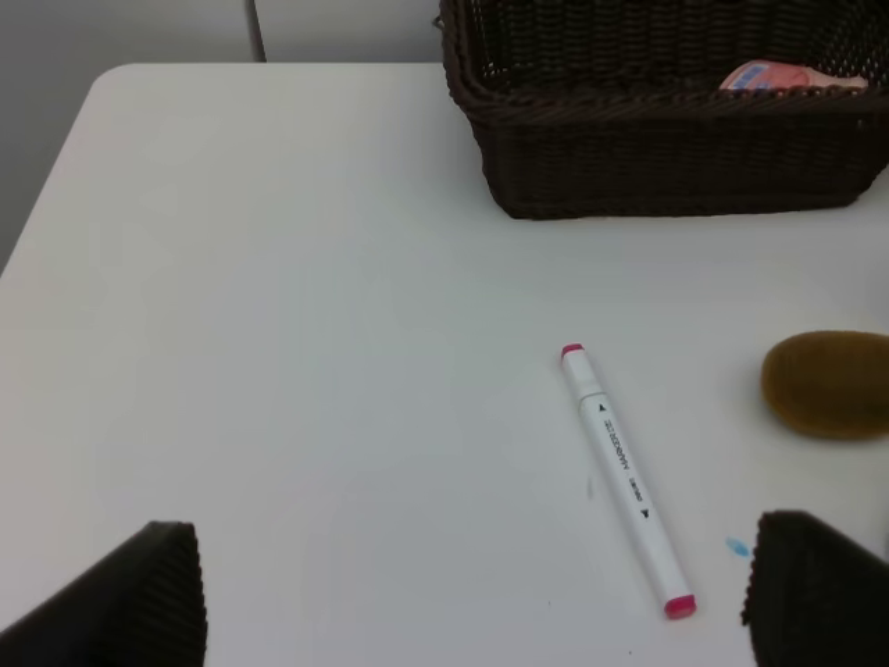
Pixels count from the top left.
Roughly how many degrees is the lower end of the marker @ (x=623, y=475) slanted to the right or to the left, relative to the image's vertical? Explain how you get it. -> Ends: lower (x=684, y=618); upper (x=567, y=345)
Result: 23° right.
